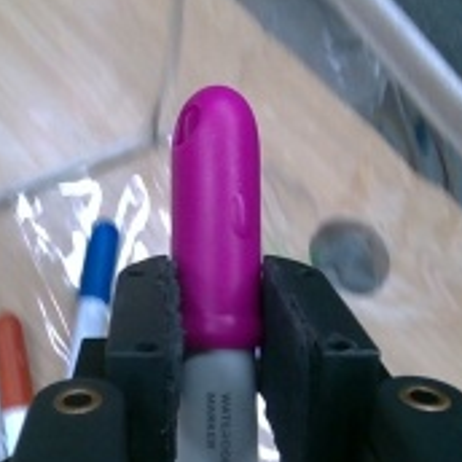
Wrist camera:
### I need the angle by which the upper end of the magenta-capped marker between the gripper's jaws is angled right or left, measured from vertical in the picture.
2 deg left

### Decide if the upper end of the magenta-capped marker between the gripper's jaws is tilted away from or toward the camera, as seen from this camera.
Away

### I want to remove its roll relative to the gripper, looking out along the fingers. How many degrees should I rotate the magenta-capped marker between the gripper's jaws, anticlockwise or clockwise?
Turn it 1 deg clockwise

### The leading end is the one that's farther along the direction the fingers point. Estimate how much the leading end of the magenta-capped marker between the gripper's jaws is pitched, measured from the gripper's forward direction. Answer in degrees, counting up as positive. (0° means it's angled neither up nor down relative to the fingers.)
59

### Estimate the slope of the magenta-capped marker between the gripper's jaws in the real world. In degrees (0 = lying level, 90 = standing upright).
10 deg

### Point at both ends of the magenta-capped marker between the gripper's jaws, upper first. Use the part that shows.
(215, 87) and (224, 348)

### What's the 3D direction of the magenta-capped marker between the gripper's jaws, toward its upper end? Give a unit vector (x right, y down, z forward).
(-0.04, -0.96, 0.28)

